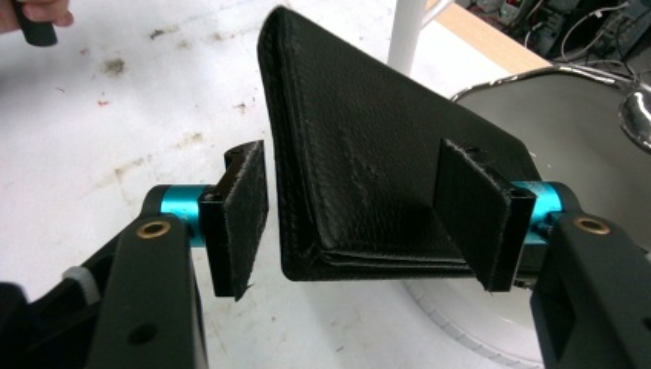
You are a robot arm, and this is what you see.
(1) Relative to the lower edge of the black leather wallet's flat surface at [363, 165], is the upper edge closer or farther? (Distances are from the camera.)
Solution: farther
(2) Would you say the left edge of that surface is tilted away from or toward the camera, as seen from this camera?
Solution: toward the camera
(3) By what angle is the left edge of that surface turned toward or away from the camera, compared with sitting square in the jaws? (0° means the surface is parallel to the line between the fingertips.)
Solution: toward the camera by 33°
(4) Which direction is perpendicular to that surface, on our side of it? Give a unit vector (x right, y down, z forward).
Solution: x=0.55, y=-0.41, z=-0.72
